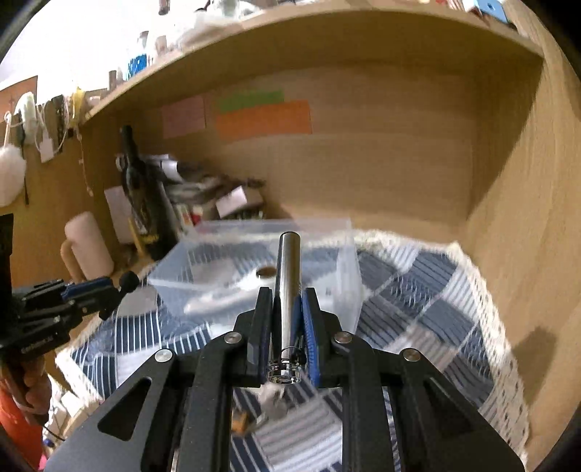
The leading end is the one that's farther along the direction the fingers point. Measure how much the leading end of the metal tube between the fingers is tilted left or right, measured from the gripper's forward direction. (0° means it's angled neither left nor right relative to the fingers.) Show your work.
Ends: upper column 290, row 231; lower column 282, row 383
Axis, lower to upper (right, down, forward): x=0.03, y=-0.66, z=0.75
Fingers: x=-0.02, y=-0.23, z=0.97
Result: 3° right

